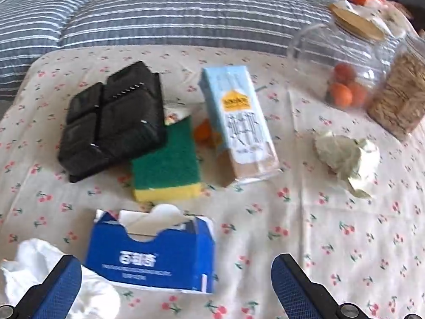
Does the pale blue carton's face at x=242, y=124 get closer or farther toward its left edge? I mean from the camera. Closer.
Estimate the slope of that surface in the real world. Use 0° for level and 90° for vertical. 21°.
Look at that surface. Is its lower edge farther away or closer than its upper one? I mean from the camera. Closer.
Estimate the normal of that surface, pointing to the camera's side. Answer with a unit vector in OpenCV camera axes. [0.18, -0.29, -0.94]
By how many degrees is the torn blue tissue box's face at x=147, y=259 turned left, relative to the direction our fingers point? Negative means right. 3
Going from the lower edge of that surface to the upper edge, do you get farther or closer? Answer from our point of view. Farther.
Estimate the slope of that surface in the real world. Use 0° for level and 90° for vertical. 3°.
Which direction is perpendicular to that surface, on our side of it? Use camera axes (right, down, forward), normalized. [0.07, -0.57, -0.82]
